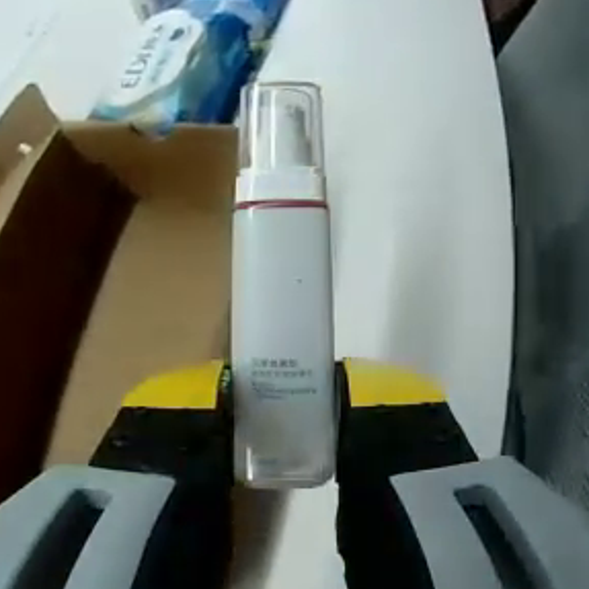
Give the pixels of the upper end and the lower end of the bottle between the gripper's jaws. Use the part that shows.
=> [277, 82] and [282, 487]
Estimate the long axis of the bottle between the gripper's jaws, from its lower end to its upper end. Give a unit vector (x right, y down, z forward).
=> (-0.02, -0.99, 0.13)
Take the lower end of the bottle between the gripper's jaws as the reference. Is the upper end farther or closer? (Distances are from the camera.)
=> farther
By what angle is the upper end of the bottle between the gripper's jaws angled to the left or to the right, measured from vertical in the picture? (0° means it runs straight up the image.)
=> 1° to the left
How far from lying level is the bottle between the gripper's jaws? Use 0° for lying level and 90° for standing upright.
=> 13°
